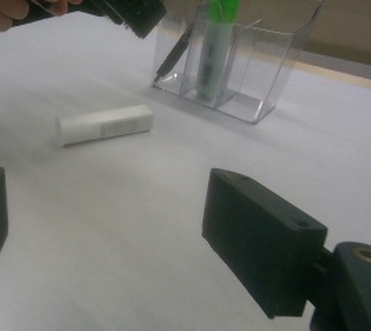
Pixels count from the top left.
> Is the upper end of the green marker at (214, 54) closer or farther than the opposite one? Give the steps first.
Ends: upper (226, 0); lower (203, 101)
Axis, lower to upper (right, down, forward): [0.17, -0.77, -0.62]
Result: Closer
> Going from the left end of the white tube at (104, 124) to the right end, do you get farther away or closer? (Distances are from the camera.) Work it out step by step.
Ends: right (152, 116); left (57, 132)
Axis, left to right (right, down, forward): [0.79, -0.19, 0.58]
Result: Farther away
